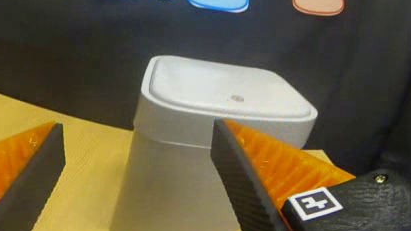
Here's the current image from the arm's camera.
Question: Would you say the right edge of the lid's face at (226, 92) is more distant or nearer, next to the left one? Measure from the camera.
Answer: More distant.

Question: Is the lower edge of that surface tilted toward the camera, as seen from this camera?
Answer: Yes.

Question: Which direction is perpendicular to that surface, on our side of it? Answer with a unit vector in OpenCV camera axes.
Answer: (0.23, -0.87, -0.43)

